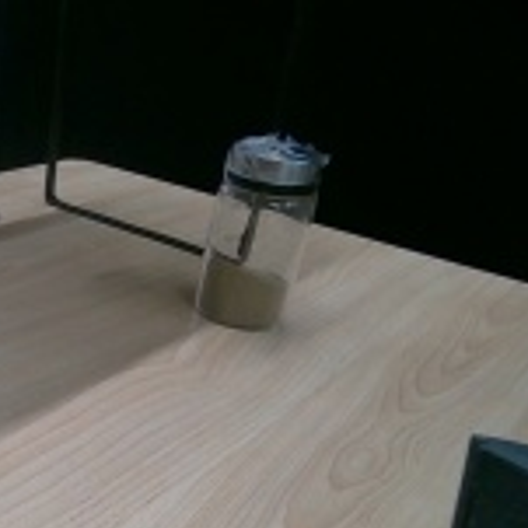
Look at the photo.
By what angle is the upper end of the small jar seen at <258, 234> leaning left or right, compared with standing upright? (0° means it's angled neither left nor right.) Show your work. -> Ends: upper <283, 135>; lower <234, 326>
Axis, lower to upper (right, down, forward): (0.21, -0.93, -0.29)
Up: (0.21, -0.93, -0.31)
Result: 0 degrees
